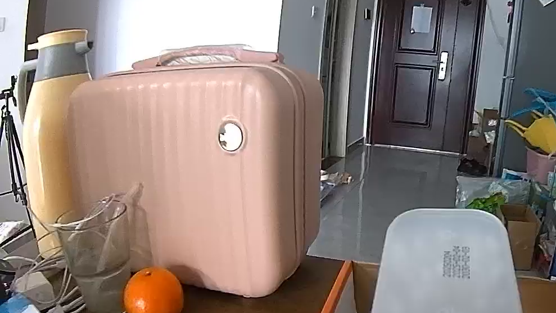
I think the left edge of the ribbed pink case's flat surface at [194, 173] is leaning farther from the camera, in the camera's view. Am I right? yes
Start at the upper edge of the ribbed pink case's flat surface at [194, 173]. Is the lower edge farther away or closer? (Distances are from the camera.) farther away
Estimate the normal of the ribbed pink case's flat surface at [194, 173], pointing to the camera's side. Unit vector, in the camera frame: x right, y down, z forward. x=-0.38, y=0.22, z=-0.90
